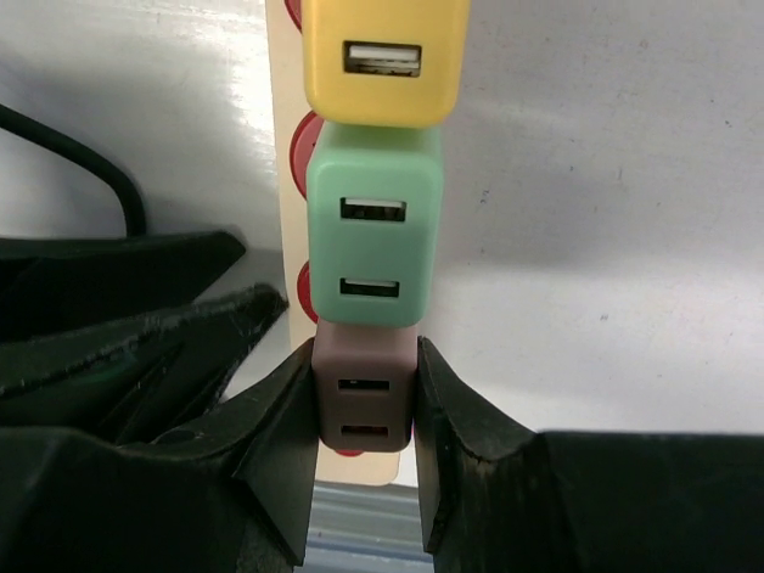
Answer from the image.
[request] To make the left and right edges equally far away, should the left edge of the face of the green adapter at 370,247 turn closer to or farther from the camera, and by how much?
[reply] Turn it closer to the camera by 6°.
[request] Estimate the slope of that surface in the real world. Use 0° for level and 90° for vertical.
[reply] 3°.
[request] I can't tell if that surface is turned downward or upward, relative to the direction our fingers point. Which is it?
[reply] Up.
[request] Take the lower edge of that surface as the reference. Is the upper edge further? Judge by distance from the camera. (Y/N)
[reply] N
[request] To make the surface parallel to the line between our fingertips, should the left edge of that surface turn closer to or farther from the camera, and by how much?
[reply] Turn it closer to the camera by 3°.
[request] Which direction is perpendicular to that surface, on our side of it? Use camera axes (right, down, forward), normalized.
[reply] x=-0.07, y=0.63, z=-0.77
